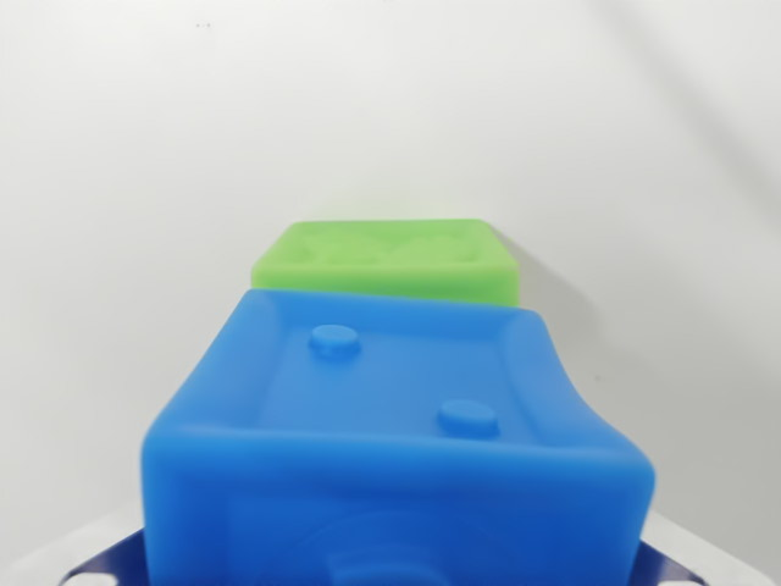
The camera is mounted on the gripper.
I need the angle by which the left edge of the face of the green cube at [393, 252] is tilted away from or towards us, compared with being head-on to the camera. 0°.
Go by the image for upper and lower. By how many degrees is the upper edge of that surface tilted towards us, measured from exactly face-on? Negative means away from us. -77
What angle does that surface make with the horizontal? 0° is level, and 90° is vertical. 90°.
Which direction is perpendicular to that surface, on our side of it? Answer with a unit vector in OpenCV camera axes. (0.00, -0.96, -0.28)
